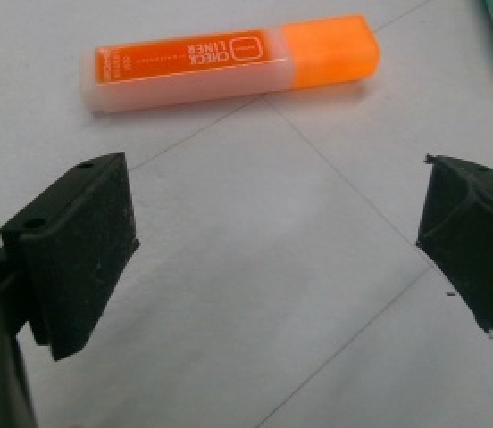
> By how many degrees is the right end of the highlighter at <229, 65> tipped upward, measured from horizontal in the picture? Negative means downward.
7
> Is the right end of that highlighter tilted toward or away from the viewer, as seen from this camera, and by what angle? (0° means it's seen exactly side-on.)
7 deg away
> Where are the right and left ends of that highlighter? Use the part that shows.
<379, 46> and <79, 85>
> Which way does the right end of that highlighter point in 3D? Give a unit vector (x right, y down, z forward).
[0.98, -0.17, 0.10]
